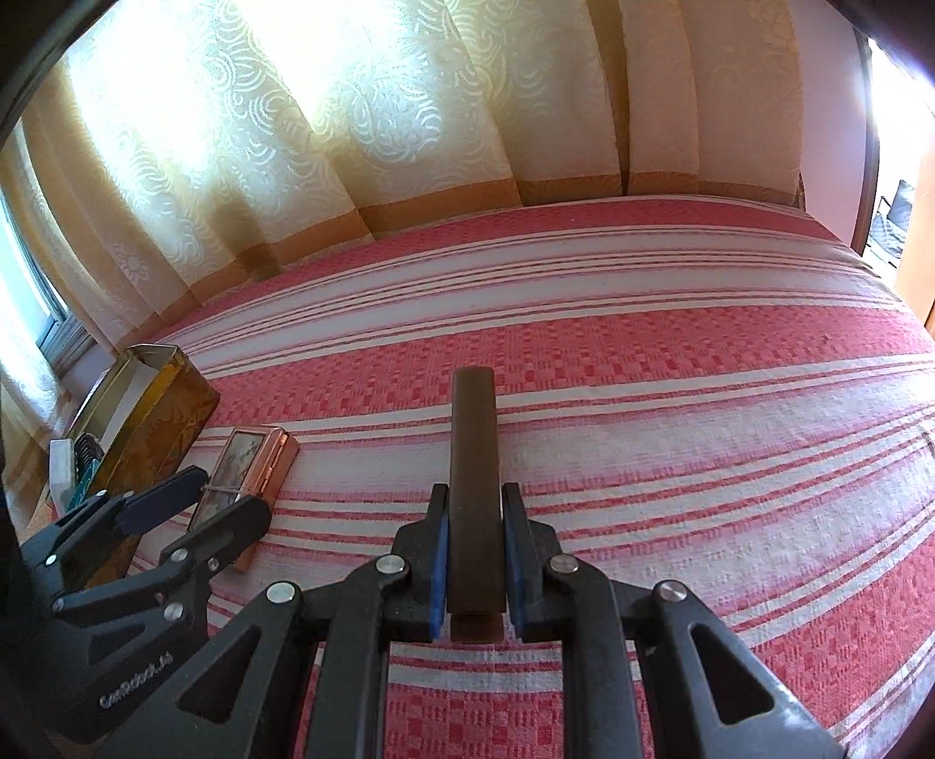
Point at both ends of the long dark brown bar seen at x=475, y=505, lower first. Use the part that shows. x=475, y=643 and x=475, y=366
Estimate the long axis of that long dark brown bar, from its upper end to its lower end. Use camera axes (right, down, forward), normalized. (-0.01, 0.71, -0.70)
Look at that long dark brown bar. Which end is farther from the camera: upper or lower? Upper.
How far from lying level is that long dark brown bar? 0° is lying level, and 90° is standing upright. 1°.
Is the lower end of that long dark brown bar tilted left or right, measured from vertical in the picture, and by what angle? 0°.
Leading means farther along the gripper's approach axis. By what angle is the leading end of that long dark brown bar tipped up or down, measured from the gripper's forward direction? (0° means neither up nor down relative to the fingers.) Up by 34°.
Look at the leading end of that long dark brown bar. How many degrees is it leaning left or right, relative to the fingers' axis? 0°.
